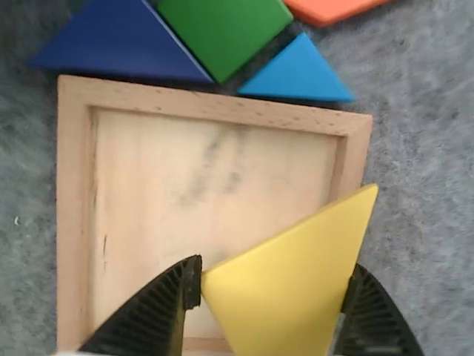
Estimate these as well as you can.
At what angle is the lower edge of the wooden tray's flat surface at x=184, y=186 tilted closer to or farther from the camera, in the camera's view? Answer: farther from the camera by 24°
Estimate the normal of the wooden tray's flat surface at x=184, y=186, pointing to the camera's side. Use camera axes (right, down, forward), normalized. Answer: (0.16, 0.39, -0.91)
